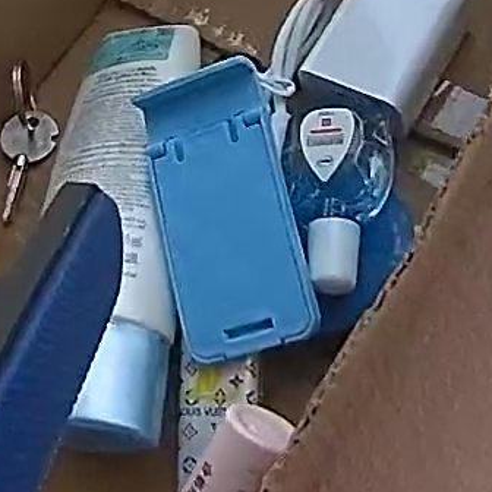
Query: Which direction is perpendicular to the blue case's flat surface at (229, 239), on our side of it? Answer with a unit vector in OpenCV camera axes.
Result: [-0.37, -0.16, -0.92]
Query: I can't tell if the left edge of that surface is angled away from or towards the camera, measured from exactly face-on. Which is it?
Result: Away
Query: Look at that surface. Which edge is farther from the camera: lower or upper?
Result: Upper
